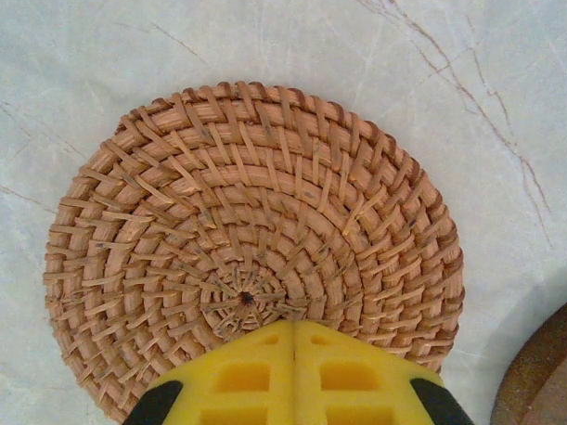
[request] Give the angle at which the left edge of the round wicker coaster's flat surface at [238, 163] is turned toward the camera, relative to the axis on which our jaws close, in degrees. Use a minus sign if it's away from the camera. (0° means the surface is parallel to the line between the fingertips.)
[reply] 0
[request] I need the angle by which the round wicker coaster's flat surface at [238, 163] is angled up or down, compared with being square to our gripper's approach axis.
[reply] Up by 13°.
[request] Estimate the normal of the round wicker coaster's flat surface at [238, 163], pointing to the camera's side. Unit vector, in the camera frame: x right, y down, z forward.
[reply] [-0.01, 0.25, -0.97]
